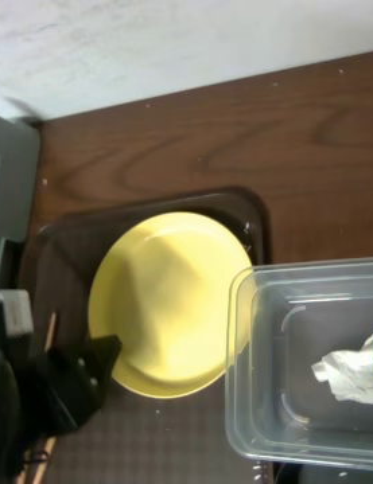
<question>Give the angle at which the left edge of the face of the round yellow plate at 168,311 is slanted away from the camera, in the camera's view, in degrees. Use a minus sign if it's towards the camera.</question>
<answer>28</answer>
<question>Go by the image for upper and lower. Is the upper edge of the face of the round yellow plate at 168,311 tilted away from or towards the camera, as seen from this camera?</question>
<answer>away</answer>
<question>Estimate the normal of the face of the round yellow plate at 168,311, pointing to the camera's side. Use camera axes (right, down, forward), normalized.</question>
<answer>x=-0.43, y=-0.28, z=-0.86</answer>
